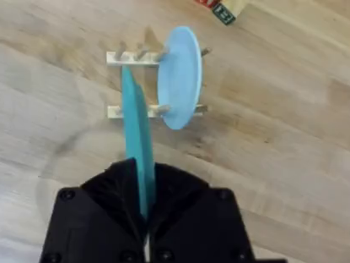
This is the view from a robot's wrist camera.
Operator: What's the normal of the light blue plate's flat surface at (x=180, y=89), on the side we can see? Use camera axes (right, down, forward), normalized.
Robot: (-0.91, -0.07, -0.41)
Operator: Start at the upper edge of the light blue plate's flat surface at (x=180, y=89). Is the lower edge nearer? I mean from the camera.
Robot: yes
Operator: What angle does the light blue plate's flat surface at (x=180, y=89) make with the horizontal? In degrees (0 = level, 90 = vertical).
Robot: 82 degrees
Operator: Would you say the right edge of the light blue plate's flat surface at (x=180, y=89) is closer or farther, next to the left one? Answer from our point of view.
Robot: closer
